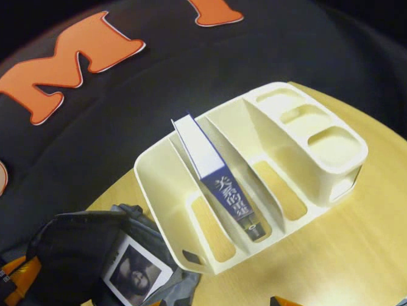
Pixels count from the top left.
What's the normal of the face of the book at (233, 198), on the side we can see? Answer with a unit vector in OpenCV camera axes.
(0.29, 0.52, -0.80)
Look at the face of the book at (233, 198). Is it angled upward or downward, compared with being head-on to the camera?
Down
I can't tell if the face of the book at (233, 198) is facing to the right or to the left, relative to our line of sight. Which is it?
Right
